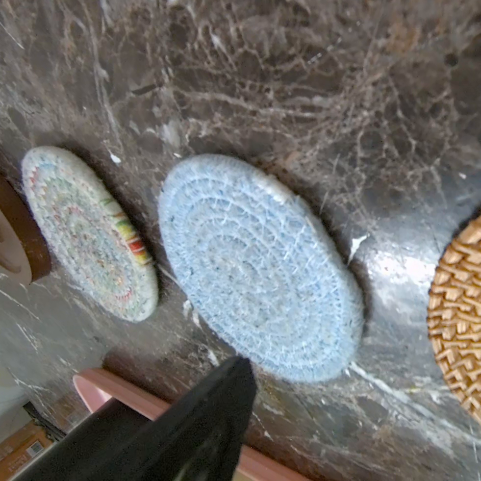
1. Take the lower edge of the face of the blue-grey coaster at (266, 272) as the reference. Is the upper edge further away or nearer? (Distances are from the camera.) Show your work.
Normal (right, down, forward): [-0.71, 0.49, -0.51]
Result: Nearer.
